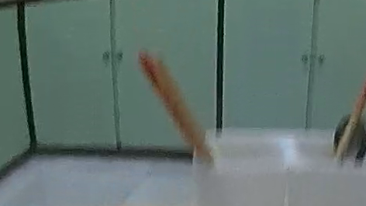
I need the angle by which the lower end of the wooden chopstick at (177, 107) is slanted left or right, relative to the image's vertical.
30° right
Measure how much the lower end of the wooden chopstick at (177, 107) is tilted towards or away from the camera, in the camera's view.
30° away from the camera
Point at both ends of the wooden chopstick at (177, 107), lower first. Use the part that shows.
(210, 164) and (143, 50)
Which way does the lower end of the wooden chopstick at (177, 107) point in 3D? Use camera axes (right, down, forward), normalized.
(0.43, 0.76, 0.49)
